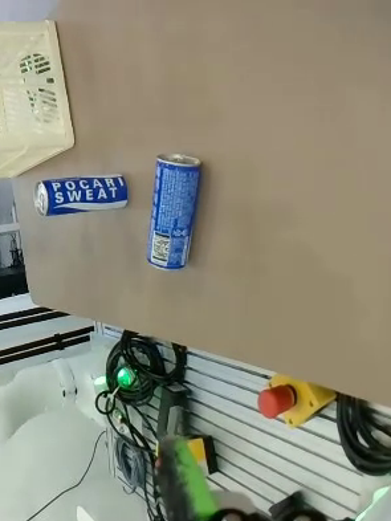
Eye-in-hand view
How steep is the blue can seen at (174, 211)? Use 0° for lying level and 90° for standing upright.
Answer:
2°
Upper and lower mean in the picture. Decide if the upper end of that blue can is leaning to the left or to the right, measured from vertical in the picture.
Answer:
right
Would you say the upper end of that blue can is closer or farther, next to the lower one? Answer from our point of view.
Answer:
closer
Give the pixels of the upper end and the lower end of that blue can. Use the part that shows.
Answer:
(181, 154) and (165, 269)
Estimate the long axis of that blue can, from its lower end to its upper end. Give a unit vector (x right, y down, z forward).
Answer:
x=0.18, y=-0.91, z=-0.39
